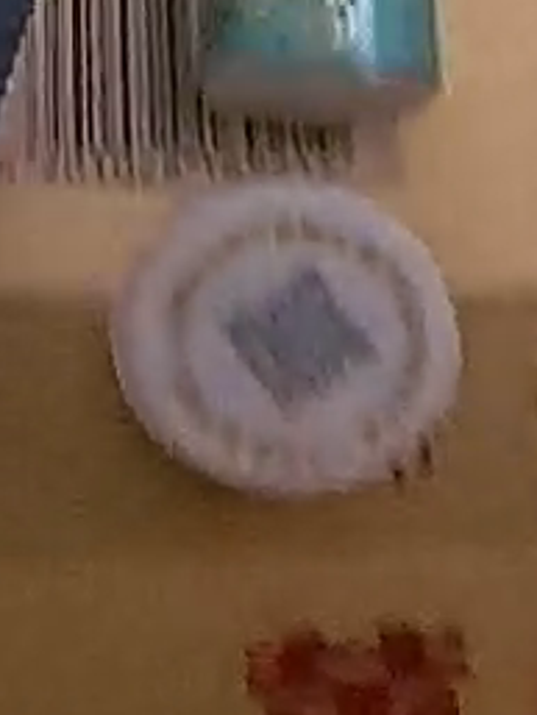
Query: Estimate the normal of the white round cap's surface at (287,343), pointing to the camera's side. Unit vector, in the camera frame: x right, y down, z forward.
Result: [0.18, 0.06, -0.98]
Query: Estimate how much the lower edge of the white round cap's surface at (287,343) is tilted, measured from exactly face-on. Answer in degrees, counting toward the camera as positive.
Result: -3
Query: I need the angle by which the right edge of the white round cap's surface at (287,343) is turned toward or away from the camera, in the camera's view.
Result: Away by 11°
